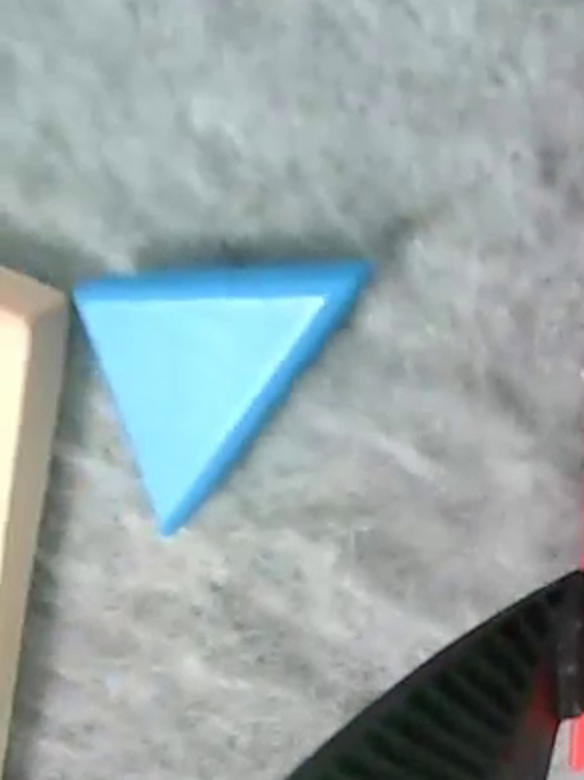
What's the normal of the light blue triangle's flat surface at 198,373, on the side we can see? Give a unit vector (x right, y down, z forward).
[-0.40, 0.42, -0.82]
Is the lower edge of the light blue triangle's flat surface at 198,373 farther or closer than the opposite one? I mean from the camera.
Farther.
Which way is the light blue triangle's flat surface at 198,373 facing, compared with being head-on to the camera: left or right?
Left.
